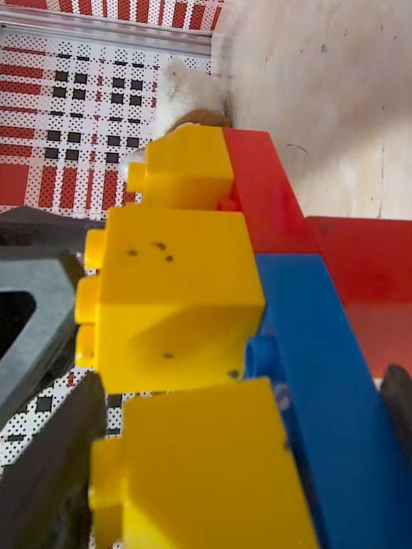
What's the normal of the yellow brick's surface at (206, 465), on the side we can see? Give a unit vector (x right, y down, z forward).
x=0.06, y=-0.69, z=-0.72
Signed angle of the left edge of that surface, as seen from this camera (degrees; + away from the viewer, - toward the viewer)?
-4
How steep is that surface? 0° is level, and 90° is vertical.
85 deg
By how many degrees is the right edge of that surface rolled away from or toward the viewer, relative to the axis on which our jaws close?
6 deg away
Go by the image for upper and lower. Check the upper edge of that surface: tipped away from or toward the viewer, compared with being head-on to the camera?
Away
